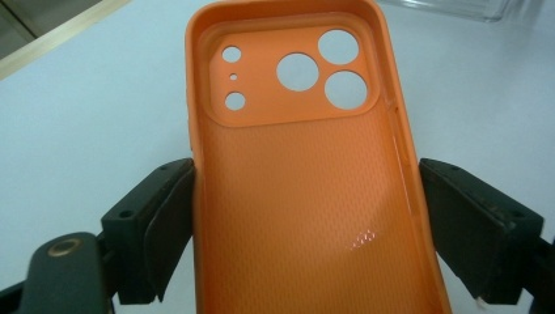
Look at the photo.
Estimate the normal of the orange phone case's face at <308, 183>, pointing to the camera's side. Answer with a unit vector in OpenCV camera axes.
(-0.01, -0.22, -0.97)
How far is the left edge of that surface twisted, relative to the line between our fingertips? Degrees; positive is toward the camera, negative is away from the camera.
0
